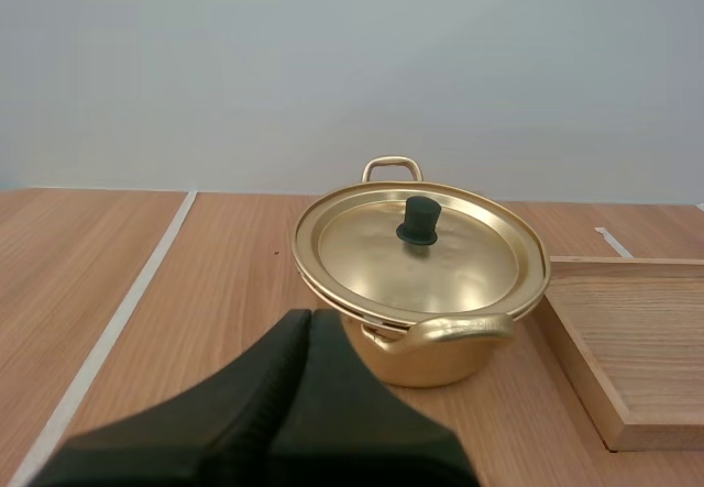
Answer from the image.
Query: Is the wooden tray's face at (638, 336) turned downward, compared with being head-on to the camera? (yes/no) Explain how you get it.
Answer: Normal (right, down, forward): (0.04, -0.83, -0.56)
Result: no
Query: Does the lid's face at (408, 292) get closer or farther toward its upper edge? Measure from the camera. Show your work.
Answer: Normal (right, down, forward): (0.04, -0.84, -0.55)
Result: farther
